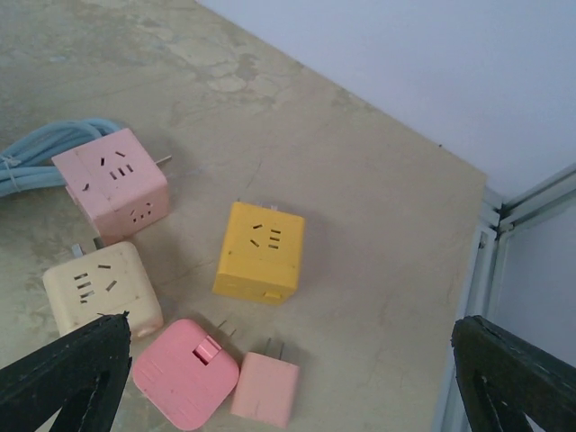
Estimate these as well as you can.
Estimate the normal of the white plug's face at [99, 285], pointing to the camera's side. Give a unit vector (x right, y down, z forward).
[0.26, -0.44, -0.86]

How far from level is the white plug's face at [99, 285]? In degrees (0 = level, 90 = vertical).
1 degree

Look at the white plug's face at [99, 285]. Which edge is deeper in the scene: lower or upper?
The upper edge

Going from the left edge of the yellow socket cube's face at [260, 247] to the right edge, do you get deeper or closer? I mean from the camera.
Deeper

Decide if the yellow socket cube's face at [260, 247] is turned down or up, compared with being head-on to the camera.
Up

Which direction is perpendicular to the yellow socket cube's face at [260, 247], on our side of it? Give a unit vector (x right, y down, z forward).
[0.25, -0.43, -0.87]

